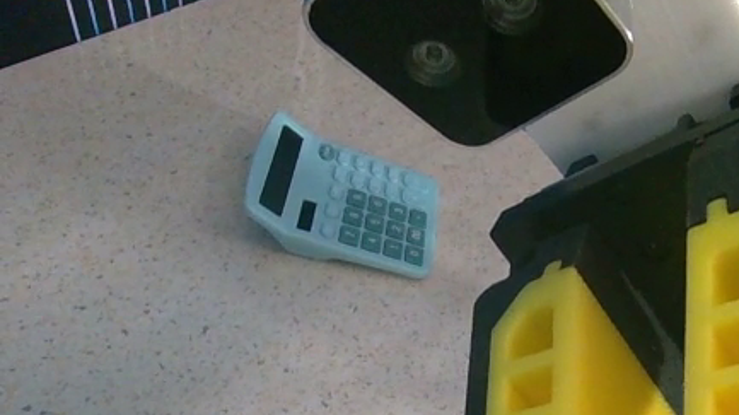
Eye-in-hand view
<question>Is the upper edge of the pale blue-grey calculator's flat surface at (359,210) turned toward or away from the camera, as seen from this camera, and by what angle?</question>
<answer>away by 45 degrees</answer>
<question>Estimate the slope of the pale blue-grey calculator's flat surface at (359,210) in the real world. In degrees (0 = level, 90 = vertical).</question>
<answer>8 degrees</answer>
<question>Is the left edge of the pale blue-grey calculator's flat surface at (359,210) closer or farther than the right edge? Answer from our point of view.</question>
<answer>closer</answer>
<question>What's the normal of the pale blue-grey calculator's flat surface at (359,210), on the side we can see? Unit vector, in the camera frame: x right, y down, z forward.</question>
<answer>(0.26, -0.69, -0.68)</answer>
